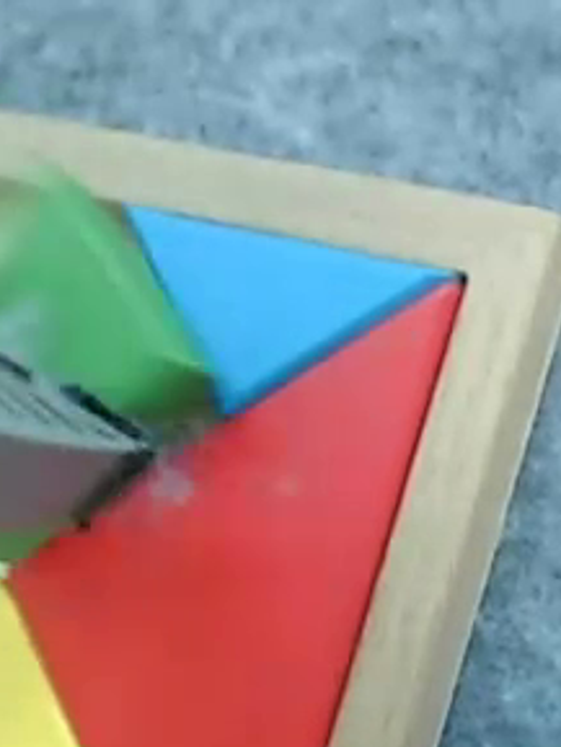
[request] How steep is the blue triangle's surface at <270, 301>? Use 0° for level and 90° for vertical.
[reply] 2 degrees
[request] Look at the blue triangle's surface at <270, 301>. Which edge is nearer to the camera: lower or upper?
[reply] lower
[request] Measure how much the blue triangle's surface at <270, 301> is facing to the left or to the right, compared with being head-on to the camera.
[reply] 33 degrees left
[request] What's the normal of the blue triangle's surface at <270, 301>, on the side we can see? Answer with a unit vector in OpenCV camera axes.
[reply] x=-0.50, y=-0.36, z=-0.79
